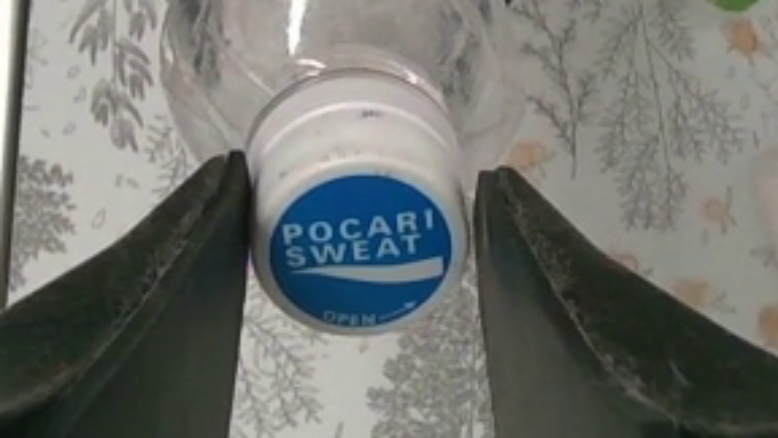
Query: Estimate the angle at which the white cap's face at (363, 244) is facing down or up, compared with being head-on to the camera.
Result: down by 35 deg
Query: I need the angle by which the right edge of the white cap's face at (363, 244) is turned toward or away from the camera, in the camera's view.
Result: away by 2 deg
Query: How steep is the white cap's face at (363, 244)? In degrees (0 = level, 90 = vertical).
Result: 45 deg
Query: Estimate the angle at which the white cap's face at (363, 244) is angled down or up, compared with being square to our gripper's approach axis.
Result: up by 25 deg
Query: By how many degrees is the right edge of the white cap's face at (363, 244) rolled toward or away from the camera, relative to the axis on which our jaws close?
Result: away by 2 deg
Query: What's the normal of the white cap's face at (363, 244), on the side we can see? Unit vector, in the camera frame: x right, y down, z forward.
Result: (0.05, 0.55, -0.83)
